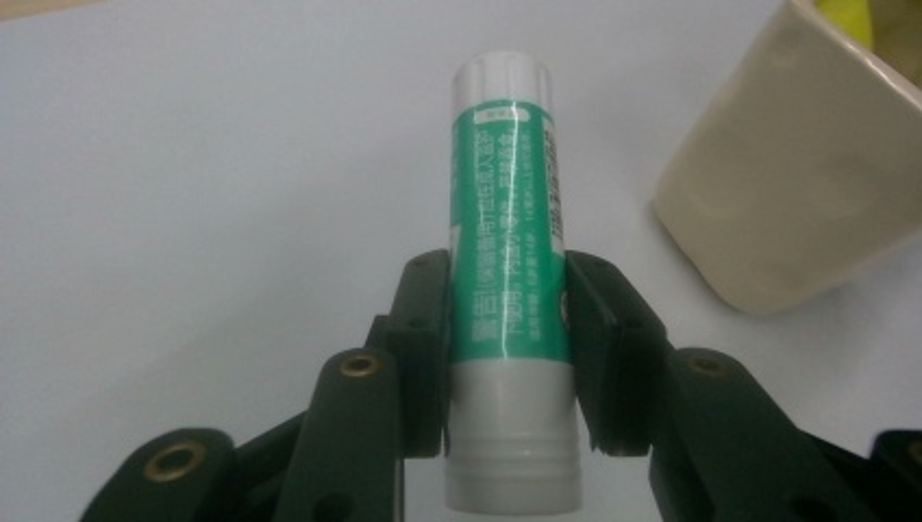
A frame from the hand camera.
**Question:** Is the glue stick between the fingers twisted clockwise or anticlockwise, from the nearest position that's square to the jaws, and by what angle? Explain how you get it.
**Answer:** Ends: upper [499, 52]; lower [509, 514]
Axis, lower to upper (right, down, forward): (0.00, -0.96, 0.27)
Fingers: (0.00, -0.30, 0.95)
Result: 0°.

